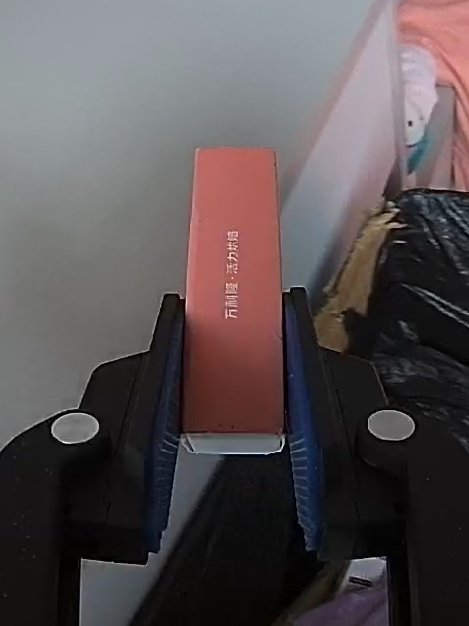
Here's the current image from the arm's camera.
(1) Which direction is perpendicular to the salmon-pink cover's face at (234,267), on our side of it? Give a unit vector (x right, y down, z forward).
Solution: (0.01, -0.42, -0.91)
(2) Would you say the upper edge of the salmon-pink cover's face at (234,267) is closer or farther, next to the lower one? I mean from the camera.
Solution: farther
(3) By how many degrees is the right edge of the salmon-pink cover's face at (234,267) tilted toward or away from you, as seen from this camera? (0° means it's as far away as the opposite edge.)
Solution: away by 1 degree
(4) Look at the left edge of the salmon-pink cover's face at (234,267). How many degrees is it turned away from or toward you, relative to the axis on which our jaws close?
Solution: 0 degrees
